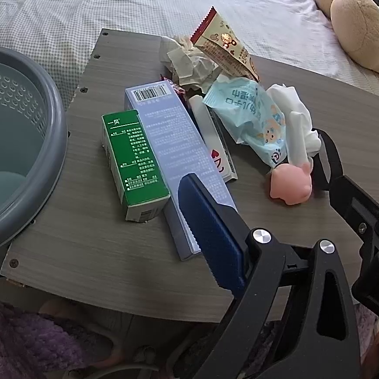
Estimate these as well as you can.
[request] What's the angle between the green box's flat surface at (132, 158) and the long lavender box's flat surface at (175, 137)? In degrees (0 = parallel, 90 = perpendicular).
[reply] 1 degree
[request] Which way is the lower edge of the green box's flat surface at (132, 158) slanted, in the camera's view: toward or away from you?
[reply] toward
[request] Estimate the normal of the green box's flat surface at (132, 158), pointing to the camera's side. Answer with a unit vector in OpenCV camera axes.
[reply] (0.28, -0.38, -0.88)
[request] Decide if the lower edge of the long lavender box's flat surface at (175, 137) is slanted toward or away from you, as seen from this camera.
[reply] toward
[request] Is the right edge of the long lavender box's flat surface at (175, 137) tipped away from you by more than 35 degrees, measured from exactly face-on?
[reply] nope
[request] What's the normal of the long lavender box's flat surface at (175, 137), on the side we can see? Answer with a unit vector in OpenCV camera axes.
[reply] (0.26, -0.39, -0.88)
